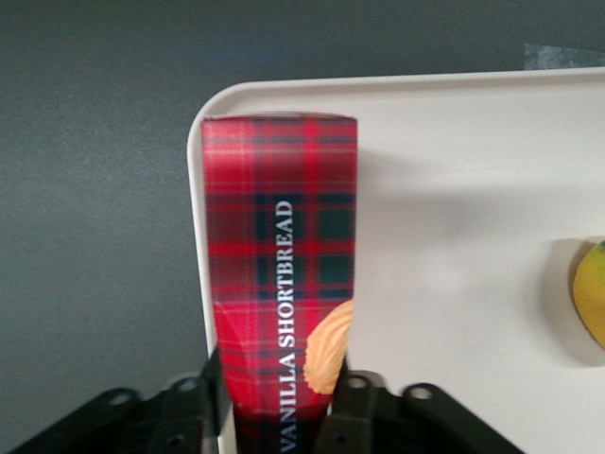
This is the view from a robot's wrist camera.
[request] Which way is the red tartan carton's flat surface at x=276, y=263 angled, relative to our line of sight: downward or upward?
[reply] Down
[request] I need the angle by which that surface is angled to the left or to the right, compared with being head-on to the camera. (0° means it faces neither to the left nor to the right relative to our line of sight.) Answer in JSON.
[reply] {"direction": "right", "degrees": 3}
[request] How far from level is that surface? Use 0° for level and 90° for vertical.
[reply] 5°
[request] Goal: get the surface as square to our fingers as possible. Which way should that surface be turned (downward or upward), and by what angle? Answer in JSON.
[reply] {"turn": "up", "degrees": 1}
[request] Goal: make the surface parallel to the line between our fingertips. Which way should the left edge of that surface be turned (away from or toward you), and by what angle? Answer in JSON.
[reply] {"turn": "away", "degrees": 7}
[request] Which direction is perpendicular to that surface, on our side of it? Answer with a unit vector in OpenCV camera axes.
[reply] x=0.12, y=0.17, z=-0.98
